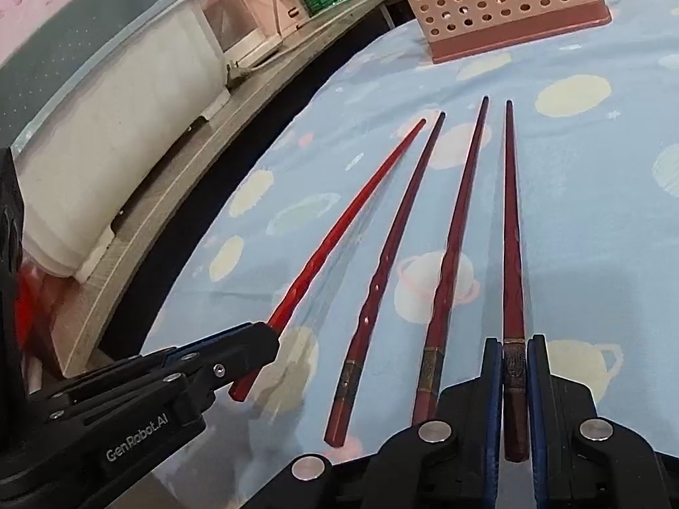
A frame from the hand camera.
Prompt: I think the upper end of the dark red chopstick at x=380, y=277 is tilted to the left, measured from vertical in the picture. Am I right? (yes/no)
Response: no

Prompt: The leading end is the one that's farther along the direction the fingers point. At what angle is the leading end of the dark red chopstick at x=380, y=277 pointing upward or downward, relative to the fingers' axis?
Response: 36° upward

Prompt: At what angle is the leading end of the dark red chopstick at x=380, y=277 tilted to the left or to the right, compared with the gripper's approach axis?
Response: 6° to the right

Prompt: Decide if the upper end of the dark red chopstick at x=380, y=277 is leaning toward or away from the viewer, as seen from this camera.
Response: away from the viewer

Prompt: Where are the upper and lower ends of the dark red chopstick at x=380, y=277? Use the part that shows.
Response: x=443, y=112 and x=332, y=446

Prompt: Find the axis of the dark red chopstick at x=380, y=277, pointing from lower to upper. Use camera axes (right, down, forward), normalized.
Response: x=0.34, y=-0.78, z=0.53

